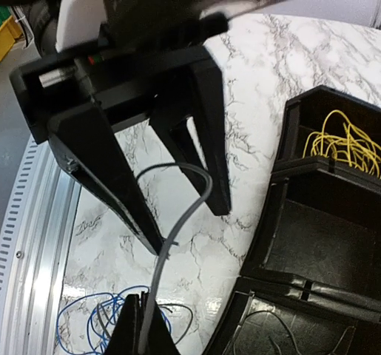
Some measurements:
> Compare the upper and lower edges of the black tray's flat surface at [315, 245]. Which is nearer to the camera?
lower
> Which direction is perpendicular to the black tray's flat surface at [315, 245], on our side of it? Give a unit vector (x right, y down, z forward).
(-0.05, -0.45, -0.89)
